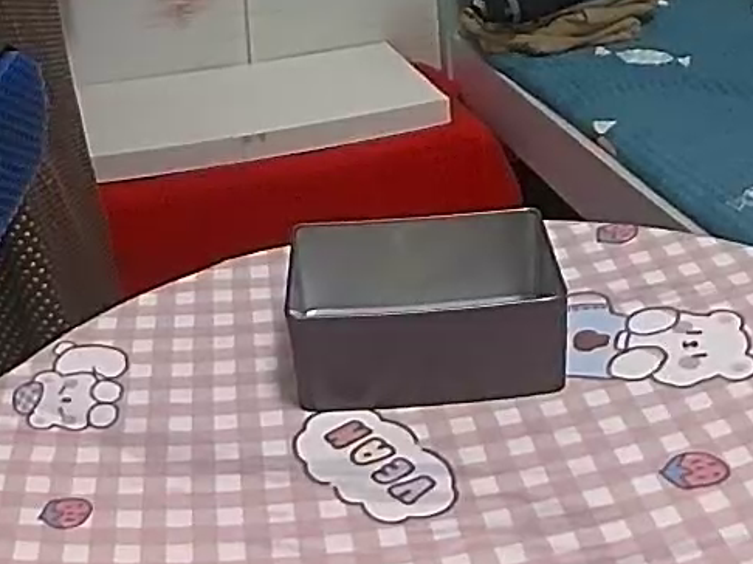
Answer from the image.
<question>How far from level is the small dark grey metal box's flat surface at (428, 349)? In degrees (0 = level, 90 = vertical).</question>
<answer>90 degrees.</answer>
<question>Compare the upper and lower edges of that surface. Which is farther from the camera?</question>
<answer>The lower edge.</answer>
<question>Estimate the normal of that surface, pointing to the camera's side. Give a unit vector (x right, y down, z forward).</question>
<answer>(0.01, 0.58, -0.82)</answer>
